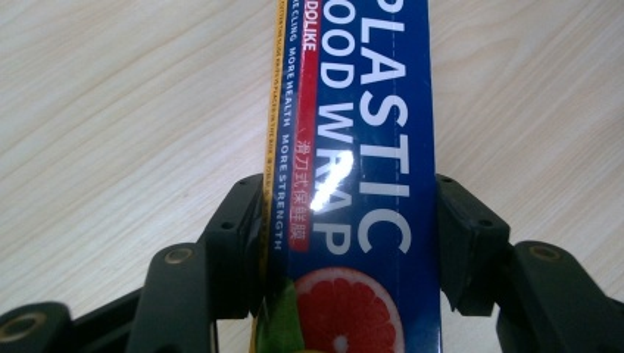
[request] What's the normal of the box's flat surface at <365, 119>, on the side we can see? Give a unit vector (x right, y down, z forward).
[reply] x=0.12, y=-0.33, z=-0.94
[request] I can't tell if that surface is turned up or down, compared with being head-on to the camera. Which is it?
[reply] Up.
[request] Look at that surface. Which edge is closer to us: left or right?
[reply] Left.
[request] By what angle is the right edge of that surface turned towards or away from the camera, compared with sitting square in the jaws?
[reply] 7 degrees away.
